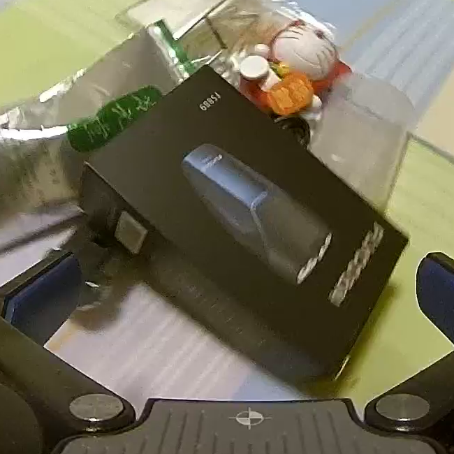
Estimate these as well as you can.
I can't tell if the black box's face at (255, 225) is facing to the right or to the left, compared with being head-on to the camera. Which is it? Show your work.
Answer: Normal (right, down, forward): (0.27, -0.36, -0.89)
Result: Right.
